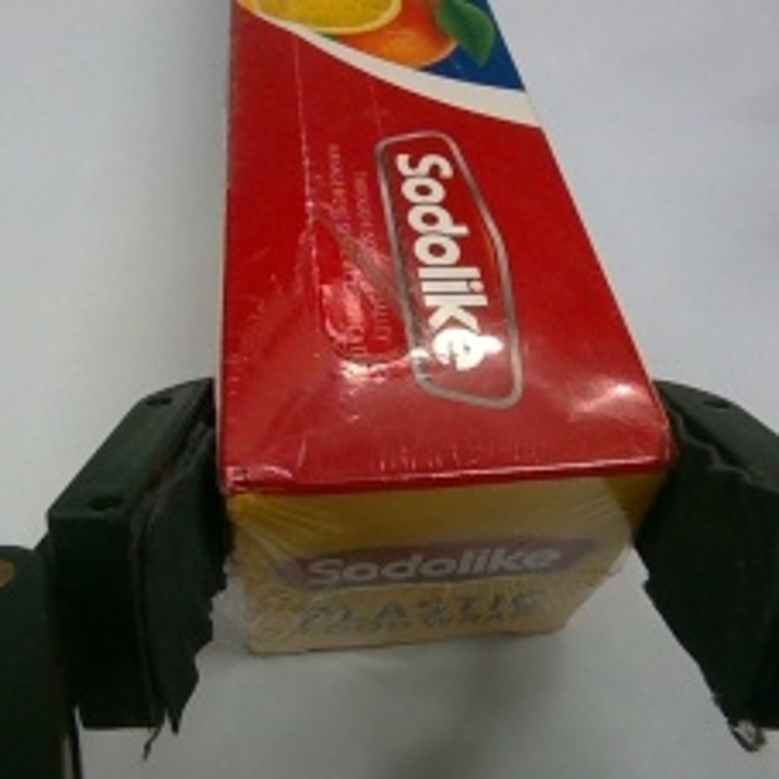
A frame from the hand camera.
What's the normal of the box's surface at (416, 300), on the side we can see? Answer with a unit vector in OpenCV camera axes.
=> x=0.07, y=-0.57, z=-0.82
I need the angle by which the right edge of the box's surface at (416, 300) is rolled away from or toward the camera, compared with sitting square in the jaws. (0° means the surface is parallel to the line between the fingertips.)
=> Away from the camera by 2 degrees.
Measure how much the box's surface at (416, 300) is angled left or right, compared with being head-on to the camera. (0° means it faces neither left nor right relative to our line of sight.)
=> Right by 8 degrees.
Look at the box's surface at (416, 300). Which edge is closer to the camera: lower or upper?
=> The lower edge.
